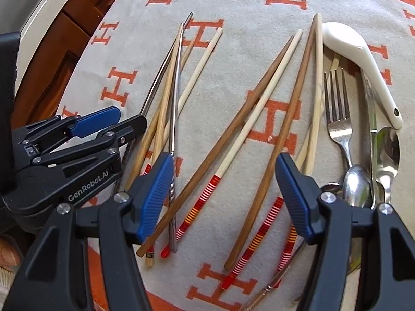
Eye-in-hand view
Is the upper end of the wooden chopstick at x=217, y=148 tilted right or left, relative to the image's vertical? Right.
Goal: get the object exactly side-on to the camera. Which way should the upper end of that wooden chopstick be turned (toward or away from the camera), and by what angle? Turn it away from the camera by 2 deg.
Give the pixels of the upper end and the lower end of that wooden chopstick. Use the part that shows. x=293, y=37 and x=138, y=255
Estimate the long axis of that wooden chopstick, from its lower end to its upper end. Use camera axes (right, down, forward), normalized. (0.58, -0.81, -0.07)
